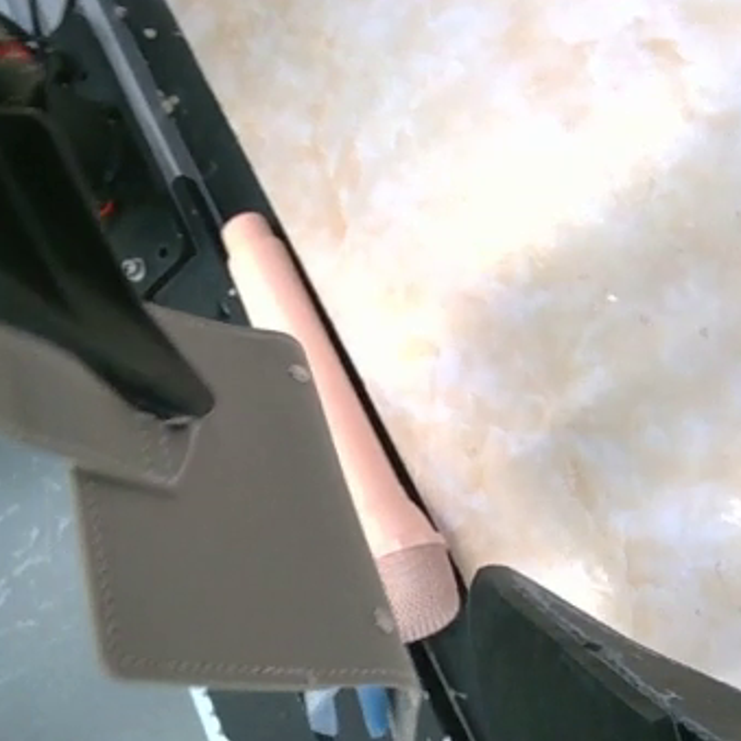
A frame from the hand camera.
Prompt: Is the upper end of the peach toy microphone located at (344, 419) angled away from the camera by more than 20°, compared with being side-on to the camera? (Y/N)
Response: Y

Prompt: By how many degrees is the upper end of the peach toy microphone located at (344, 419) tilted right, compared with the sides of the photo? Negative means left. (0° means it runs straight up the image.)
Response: -27

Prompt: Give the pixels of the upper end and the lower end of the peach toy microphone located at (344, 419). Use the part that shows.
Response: (242, 213) and (448, 626)

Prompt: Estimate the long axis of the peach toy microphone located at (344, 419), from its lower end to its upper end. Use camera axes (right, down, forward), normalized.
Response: x=-0.41, y=-0.76, z=0.51

